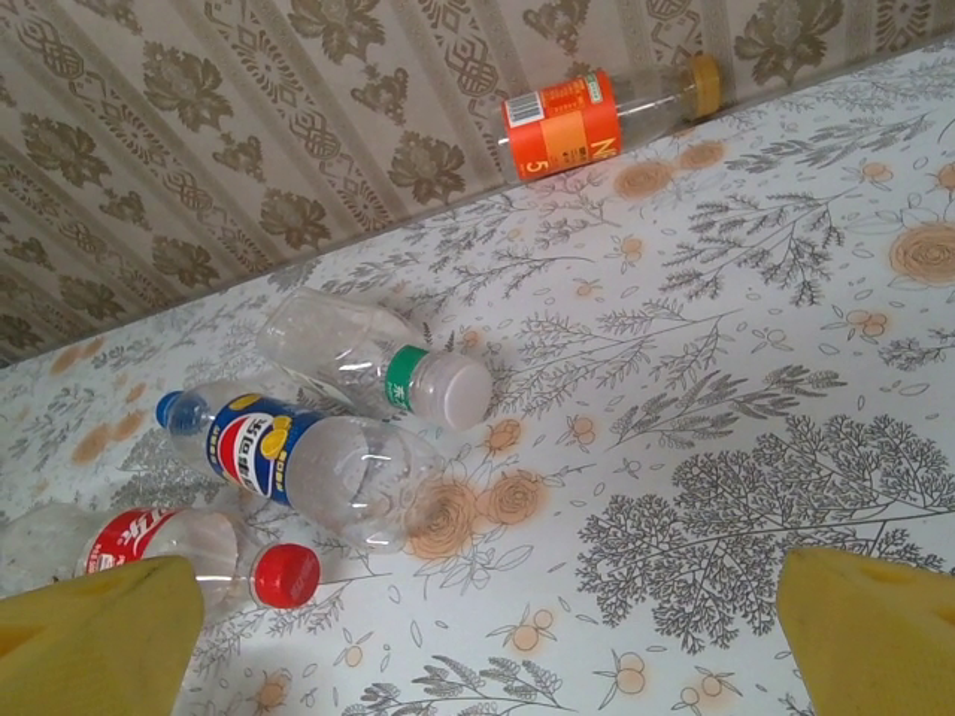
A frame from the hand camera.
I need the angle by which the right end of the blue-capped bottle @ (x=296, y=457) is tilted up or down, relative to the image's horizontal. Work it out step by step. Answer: Ends: right (x=421, y=509); left (x=160, y=400)
Result: 23 degrees down.
